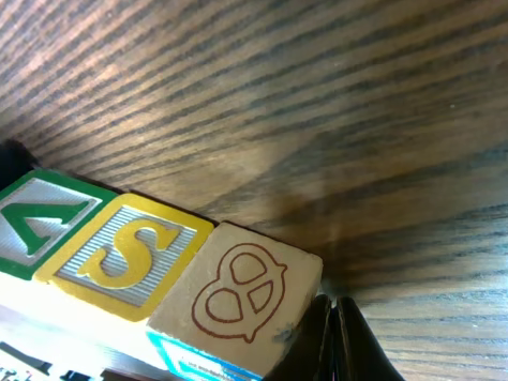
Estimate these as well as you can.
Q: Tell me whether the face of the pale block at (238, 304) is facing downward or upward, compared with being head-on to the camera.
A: Upward.
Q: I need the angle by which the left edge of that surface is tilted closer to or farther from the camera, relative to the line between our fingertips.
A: Closer to the camera by 4 deg.
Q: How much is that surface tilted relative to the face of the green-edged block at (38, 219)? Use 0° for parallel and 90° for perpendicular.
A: 2 deg.
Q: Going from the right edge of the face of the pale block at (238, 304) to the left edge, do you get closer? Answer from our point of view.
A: No.
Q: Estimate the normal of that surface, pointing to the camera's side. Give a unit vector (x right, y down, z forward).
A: (-0.11, -0.58, -0.81)
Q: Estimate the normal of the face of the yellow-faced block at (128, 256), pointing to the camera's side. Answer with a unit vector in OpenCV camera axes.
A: (-0.14, -0.59, -0.80)
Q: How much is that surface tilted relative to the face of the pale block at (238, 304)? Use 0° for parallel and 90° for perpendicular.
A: 2 deg.
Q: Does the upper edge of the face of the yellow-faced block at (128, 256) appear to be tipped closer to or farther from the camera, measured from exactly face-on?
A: Farther from the camera.
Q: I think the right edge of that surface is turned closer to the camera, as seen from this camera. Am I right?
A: Yes.
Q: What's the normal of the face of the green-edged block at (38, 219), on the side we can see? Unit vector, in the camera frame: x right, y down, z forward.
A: (-0.12, -0.60, -0.79)
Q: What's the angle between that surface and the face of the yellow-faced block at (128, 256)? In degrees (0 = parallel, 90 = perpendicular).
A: 2 deg.
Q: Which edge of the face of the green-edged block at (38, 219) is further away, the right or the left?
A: The left edge.
